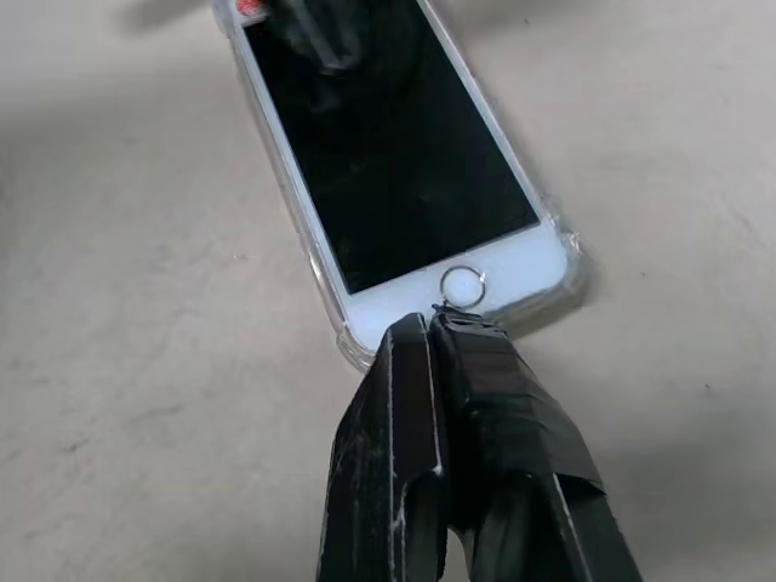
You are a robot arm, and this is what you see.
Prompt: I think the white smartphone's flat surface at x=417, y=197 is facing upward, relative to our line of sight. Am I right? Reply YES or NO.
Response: YES

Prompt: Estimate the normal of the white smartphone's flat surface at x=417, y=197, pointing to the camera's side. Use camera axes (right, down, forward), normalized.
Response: (-0.05, -0.29, -0.96)

